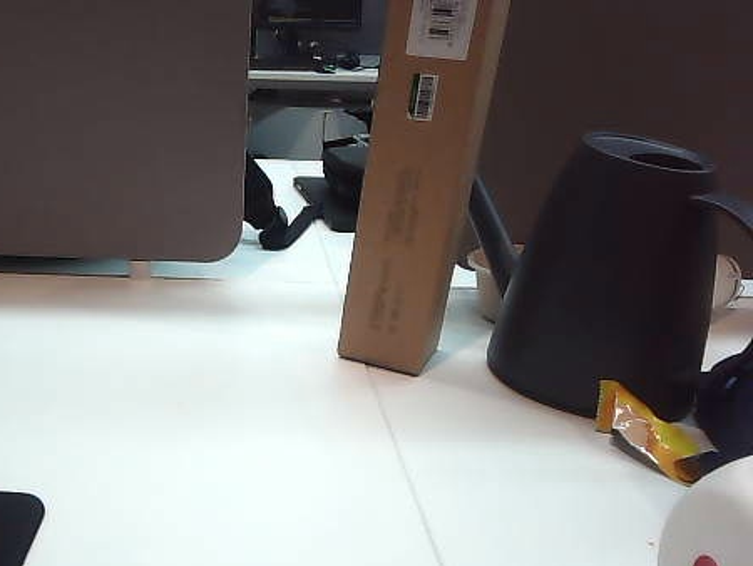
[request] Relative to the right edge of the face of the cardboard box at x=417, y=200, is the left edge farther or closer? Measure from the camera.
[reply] farther
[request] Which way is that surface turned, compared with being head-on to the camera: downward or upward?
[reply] down
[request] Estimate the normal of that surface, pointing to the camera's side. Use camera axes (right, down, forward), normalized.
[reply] x=-0.26, y=0.25, z=-0.93
